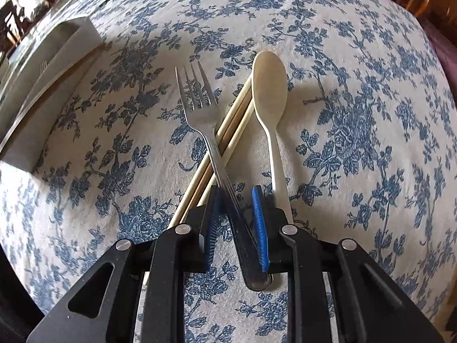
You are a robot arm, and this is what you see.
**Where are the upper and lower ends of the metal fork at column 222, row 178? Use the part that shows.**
column 187, row 63 and column 261, row 290

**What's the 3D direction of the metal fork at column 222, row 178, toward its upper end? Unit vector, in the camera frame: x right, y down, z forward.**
(-0.31, -0.92, 0.26)

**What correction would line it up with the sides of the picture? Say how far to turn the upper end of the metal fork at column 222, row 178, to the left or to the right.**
Turn it 18° to the right

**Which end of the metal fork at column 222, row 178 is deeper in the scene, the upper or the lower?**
The upper end

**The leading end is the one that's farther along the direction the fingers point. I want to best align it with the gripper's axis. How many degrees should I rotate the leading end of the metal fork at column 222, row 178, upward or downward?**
Turn it 52° downward

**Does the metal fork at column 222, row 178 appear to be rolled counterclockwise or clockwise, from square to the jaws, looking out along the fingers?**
Counterclockwise

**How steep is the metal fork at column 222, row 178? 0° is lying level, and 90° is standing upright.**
2°

